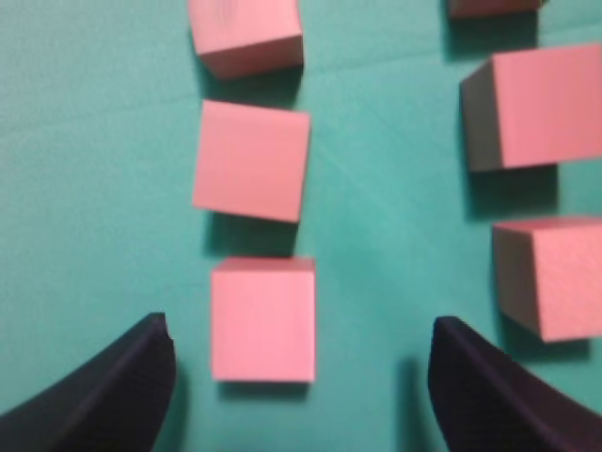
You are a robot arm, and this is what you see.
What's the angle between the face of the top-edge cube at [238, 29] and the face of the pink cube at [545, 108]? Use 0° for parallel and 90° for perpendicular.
2°
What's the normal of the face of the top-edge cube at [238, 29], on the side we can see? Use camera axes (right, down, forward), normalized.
x=-0.02, y=0.05, z=-1.00
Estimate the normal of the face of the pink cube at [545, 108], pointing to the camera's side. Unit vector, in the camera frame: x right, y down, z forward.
x=-0.02, y=0.08, z=-1.00
